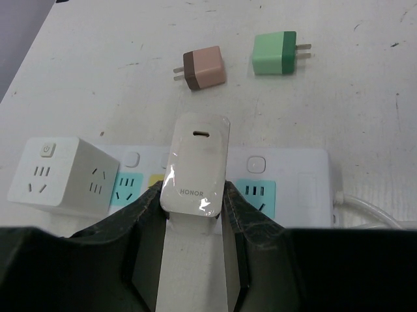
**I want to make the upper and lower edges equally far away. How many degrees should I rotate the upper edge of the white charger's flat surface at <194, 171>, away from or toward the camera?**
turn it 21° toward the camera

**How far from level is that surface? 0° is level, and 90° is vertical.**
15°

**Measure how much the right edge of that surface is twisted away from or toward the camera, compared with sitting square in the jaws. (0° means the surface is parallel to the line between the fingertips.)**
0°

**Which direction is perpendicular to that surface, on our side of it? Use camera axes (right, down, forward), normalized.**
(0.01, -0.42, -0.91)

